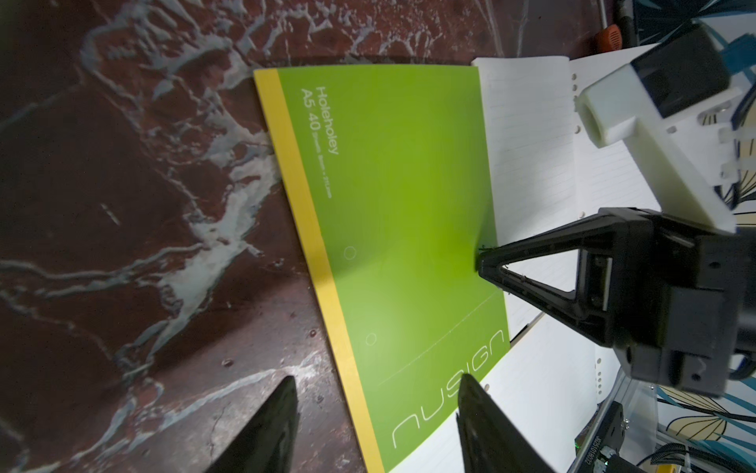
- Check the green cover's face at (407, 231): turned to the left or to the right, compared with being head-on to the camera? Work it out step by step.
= Normal (right, down, forward): (0.55, 0.07, -0.83)
Result: To the right.
